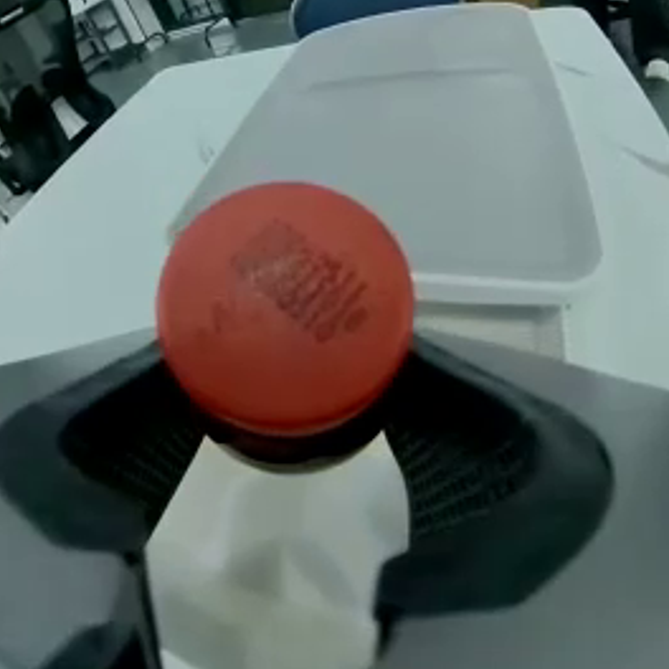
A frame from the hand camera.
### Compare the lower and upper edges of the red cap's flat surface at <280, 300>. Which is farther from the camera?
The lower edge.

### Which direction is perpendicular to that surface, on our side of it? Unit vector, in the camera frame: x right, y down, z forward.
x=0.06, y=0.39, z=-0.92

